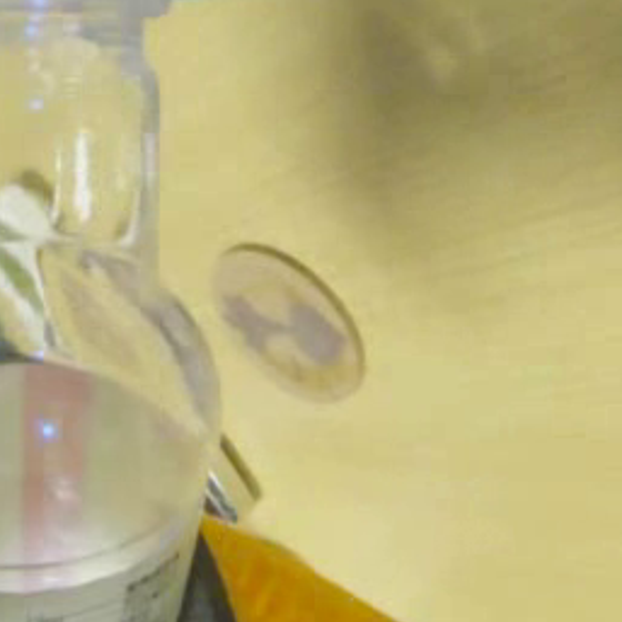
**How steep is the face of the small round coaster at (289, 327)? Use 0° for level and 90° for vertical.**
3 degrees

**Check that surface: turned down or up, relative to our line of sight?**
down

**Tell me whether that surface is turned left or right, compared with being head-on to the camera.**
left

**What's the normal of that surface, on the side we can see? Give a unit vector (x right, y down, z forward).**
[-0.58, 0.56, -0.59]

